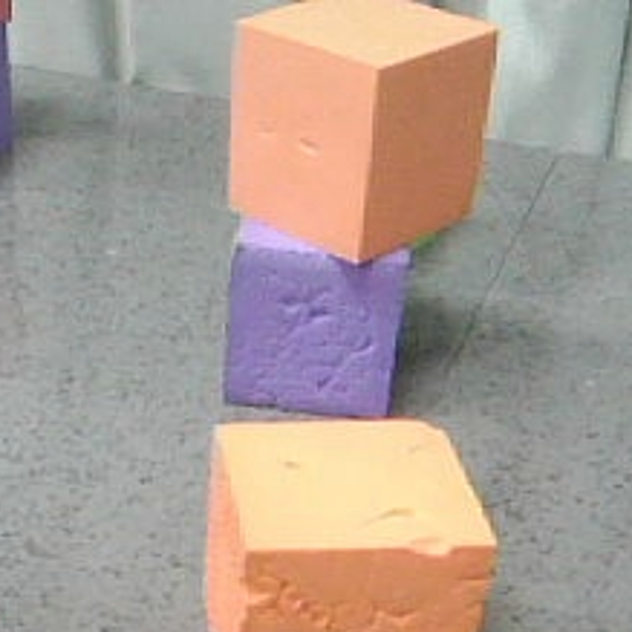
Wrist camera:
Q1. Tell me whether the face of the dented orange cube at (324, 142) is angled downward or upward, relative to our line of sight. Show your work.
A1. Normal (right, down, forward): x=-0.66, y=0.28, z=-0.70
Result: down

